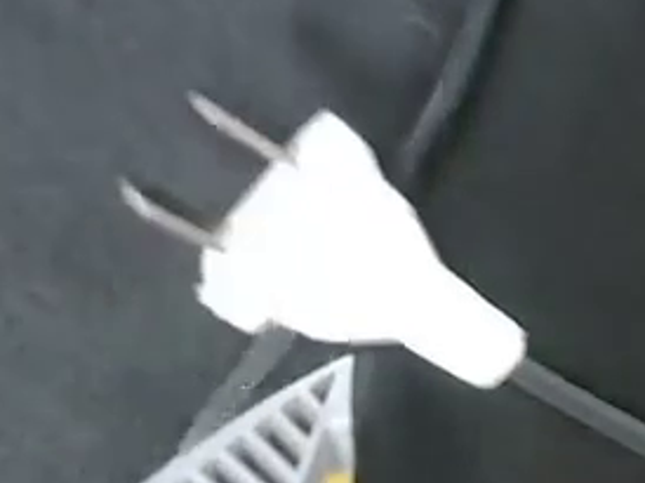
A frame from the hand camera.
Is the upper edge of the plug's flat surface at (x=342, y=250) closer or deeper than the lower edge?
closer

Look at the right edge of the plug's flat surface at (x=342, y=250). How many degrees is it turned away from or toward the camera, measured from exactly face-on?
2 degrees away

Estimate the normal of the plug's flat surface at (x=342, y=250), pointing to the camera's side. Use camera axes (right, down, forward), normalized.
[0.01, 0.20, -0.98]

